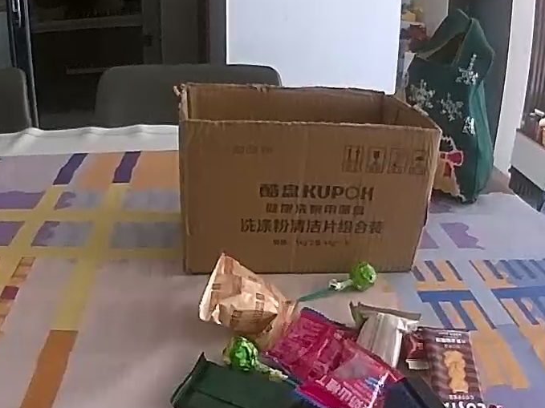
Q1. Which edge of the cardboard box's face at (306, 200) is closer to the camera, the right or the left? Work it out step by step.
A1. Normal (right, down, forward): x=0.12, y=0.45, z=-0.89
Result: left

